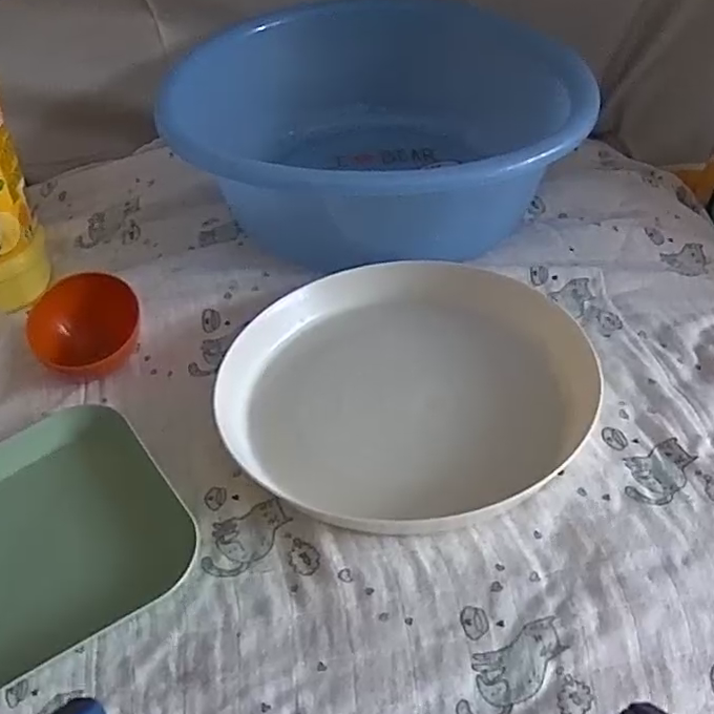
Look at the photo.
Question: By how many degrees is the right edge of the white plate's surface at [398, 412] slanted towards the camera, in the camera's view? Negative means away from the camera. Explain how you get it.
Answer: Normal (right, down, forward): (-0.09, -0.76, -0.65)
Result: 4

